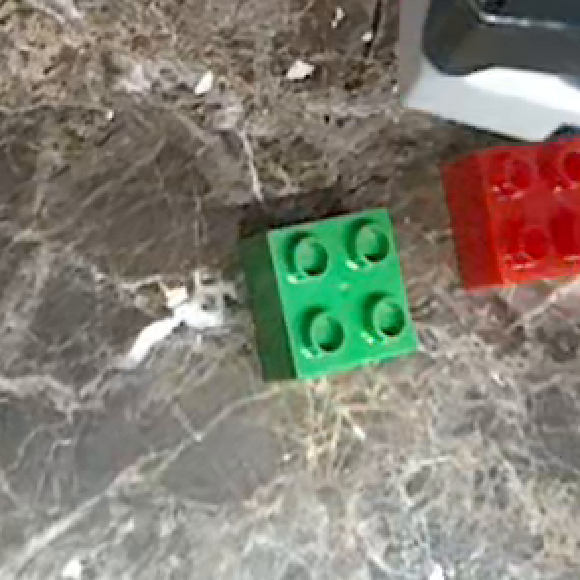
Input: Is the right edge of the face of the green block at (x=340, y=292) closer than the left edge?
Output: no
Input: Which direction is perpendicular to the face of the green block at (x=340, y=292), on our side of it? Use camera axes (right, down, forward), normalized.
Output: x=0.35, y=-0.10, z=-0.93
